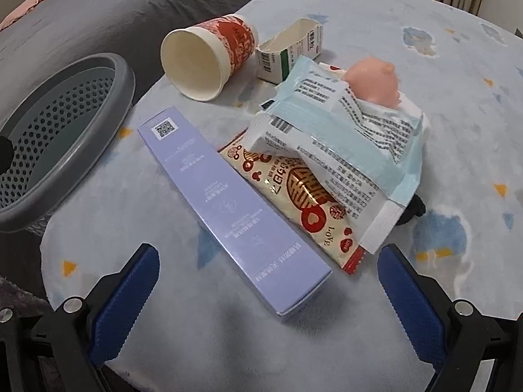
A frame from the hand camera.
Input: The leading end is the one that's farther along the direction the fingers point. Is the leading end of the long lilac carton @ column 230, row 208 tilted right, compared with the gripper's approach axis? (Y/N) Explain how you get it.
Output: Ends: upper column 154, row 114; lower column 310, row 297
Axis, lower to upper (right, down, forward): (-0.63, -0.65, 0.43)
Fingers: (0.02, -0.32, 0.95)
Result: N
